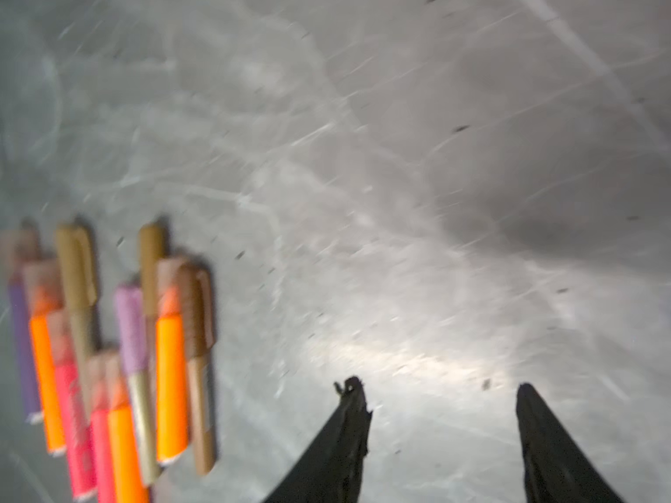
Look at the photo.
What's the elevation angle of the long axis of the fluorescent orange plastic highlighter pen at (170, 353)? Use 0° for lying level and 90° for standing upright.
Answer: 0°
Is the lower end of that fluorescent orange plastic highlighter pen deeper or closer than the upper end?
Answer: deeper
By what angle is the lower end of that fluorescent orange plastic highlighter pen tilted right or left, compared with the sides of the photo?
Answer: right by 2°
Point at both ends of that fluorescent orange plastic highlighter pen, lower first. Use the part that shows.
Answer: (173, 461) and (166, 258)
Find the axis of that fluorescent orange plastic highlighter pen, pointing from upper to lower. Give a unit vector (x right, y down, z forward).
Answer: (0.00, 0.99, 0.15)
